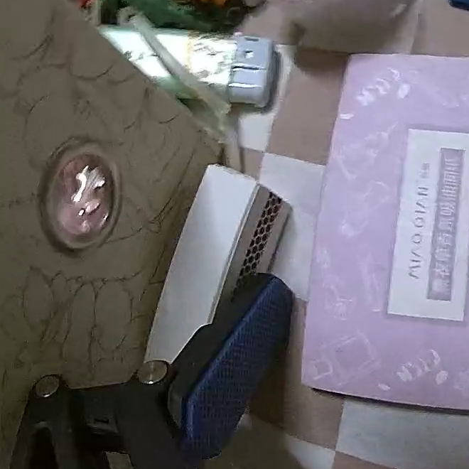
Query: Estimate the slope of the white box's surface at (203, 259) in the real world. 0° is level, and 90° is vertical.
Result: 2°
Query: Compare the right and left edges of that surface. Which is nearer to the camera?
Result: Right
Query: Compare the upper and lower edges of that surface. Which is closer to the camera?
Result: Lower
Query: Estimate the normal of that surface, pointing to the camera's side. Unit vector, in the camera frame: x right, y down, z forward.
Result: x=-0.47, y=-0.18, z=-0.87
